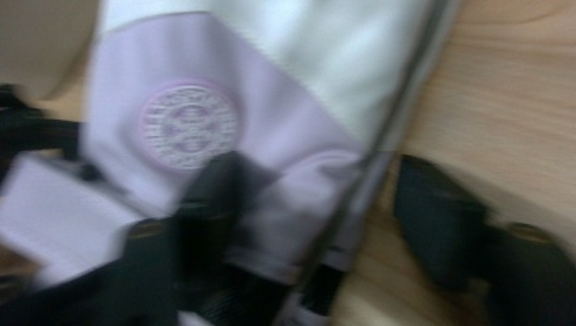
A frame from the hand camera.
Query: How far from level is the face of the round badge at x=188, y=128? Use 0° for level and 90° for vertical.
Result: 25 deg
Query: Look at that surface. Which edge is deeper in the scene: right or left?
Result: Left
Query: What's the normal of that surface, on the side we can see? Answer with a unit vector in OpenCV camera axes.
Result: (-0.09, 0.01, -1.00)
